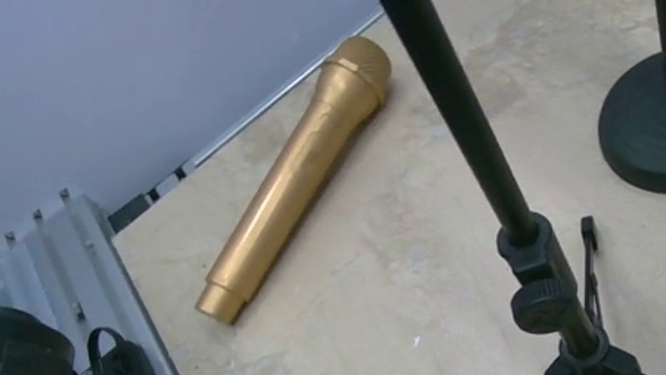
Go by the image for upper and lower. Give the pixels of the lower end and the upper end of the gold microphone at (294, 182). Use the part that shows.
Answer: (212, 317) and (378, 45)
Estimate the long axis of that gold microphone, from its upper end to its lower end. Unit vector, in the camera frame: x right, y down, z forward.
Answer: [-0.50, 0.82, -0.27]
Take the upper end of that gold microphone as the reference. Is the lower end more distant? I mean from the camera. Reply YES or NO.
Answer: NO
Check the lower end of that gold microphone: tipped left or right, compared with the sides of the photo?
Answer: Left
